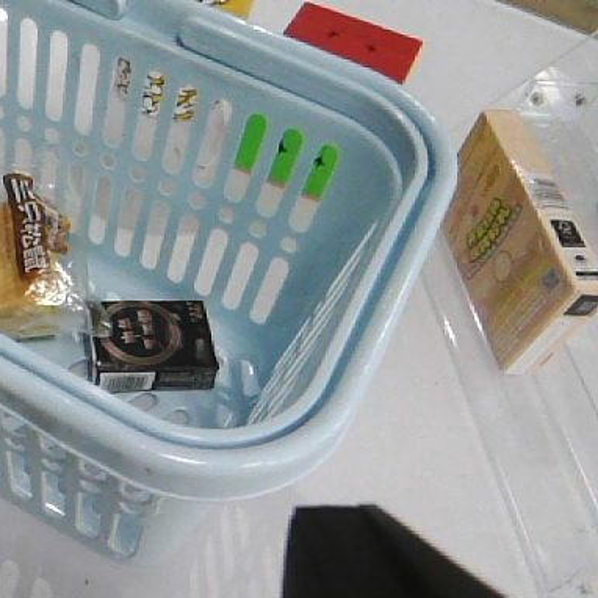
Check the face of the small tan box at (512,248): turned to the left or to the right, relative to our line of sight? left
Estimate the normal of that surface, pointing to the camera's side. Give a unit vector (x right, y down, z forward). x=-0.93, y=-0.03, z=-0.36
